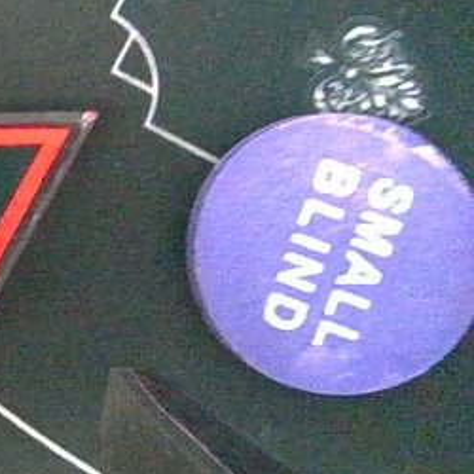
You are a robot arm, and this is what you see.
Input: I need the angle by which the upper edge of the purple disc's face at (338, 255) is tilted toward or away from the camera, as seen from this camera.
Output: 6 degrees toward
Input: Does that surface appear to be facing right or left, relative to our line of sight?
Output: right
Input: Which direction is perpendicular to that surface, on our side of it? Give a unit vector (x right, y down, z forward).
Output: (0.37, 0.07, -0.93)
